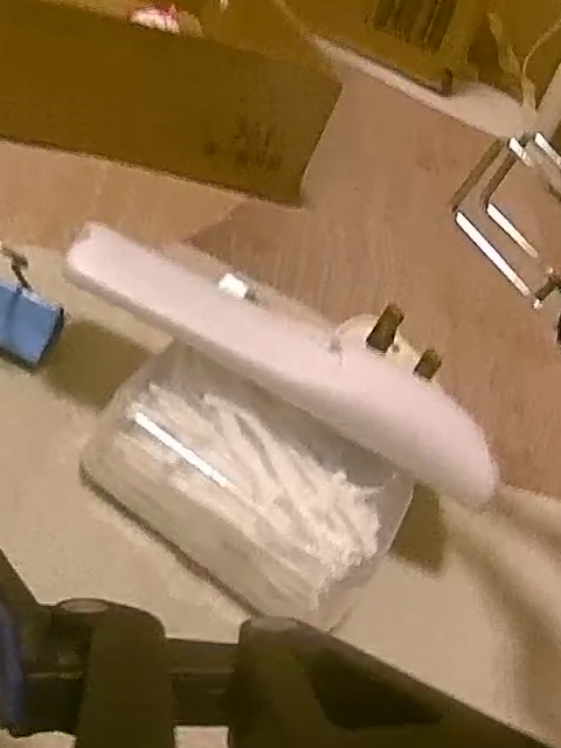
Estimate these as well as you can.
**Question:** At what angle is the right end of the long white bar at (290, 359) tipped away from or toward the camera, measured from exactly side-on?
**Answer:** away by 7 degrees

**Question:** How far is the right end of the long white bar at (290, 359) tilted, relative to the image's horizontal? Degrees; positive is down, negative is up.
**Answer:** 29

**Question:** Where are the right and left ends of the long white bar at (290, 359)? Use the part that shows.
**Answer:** (500, 482) and (71, 244)

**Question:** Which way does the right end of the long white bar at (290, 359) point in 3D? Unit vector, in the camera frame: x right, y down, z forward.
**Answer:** [0.88, 0.47, 0.11]

